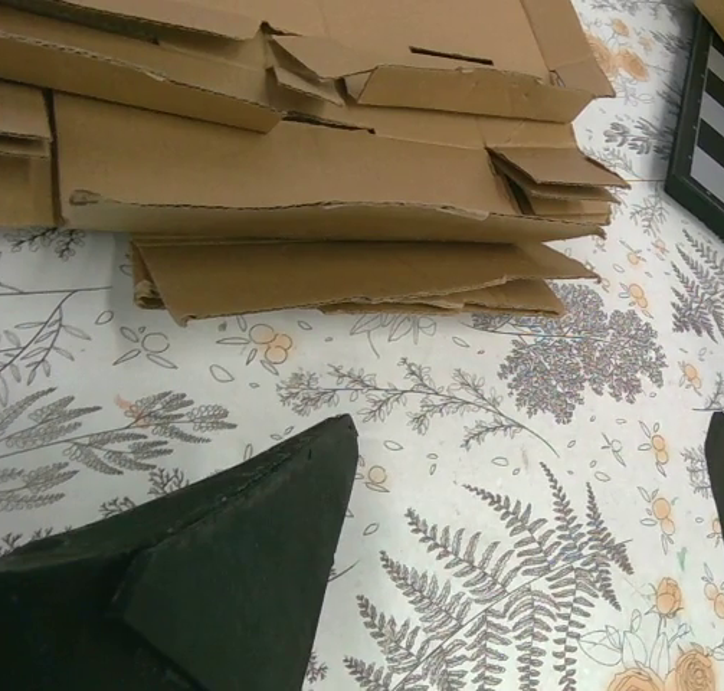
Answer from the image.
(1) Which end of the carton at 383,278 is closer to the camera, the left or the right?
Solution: The left end.
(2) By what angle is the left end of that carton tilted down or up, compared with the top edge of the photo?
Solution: 0°.
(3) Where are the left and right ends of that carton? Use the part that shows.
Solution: 134,280 and 595,276
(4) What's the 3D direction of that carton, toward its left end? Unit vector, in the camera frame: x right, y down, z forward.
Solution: x=-0.92, y=0.08, z=-0.39
